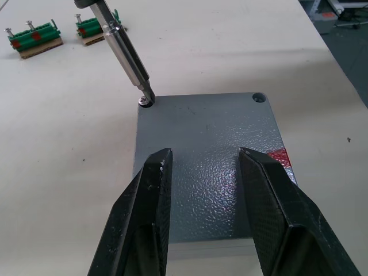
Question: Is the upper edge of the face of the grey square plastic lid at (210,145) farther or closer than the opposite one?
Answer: farther

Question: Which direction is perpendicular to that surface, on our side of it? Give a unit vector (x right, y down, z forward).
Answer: (0.03, -0.49, -0.87)

